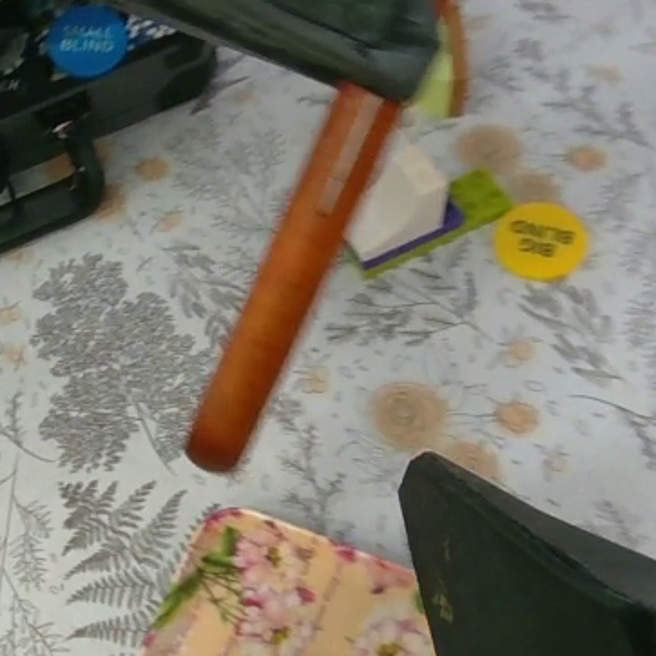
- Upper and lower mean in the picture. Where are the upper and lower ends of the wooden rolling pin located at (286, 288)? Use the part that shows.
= (374, 93) and (204, 469)
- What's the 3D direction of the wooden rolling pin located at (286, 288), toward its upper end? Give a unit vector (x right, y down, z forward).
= [0.41, -0.91, -0.04]
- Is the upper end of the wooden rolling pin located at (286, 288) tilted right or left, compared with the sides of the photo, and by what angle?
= right by 24 degrees
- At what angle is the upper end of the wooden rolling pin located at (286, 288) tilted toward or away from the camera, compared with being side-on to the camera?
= toward by 1 degree
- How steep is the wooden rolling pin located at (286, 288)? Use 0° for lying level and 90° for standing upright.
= 27 degrees
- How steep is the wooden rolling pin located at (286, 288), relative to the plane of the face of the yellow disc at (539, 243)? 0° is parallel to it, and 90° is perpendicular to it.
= 26 degrees
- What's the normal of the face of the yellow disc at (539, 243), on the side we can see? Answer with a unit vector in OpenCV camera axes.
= [-0.05, -0.45, -0.89]
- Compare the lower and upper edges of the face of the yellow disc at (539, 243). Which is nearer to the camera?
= lower
